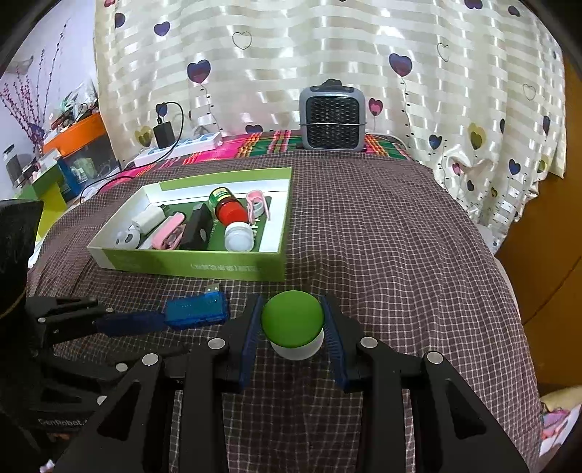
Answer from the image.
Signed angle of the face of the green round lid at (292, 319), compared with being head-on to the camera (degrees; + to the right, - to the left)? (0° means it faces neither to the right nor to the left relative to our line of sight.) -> -6
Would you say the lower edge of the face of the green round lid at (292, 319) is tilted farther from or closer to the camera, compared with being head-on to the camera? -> closer to the camera
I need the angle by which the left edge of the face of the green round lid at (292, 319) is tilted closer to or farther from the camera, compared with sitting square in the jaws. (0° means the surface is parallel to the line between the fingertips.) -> farther from the camera by 6°
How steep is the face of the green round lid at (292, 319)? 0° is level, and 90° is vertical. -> 7°
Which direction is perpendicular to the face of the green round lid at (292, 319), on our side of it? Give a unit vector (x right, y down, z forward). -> [-0.10, -0.67, -0.74]
